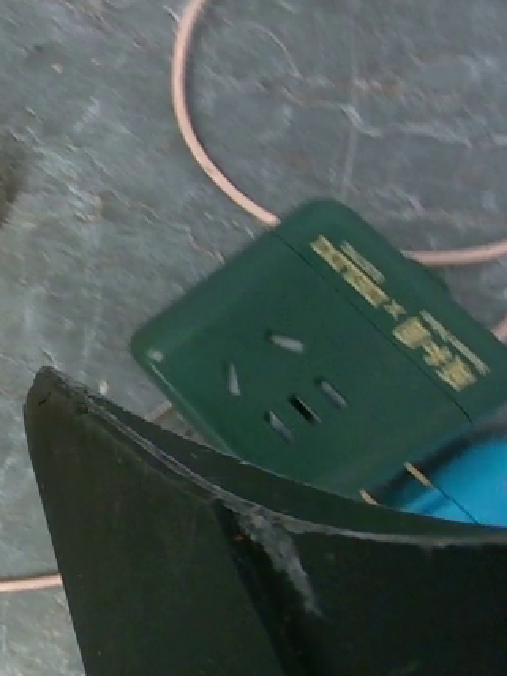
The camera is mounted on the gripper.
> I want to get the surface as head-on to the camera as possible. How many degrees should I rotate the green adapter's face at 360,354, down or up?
Turn it 2 deg up
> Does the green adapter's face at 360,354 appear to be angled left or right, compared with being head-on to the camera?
Right
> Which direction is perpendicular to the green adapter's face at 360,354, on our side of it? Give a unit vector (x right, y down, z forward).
x=0.09, y=0.01, z=-1.00
